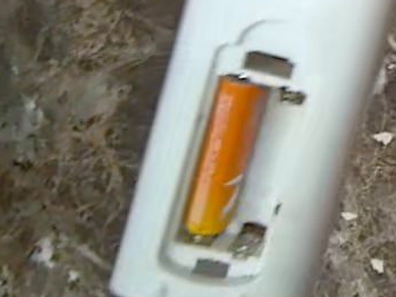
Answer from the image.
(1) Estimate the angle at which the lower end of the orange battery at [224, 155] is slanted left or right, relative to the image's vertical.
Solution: 16 degrees left
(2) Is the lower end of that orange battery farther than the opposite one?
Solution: yes
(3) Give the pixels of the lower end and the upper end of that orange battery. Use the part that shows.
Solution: [200, 239] and [247, 77]
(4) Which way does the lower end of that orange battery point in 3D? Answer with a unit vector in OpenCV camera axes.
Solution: (-0.16, 0.86, 0.48)
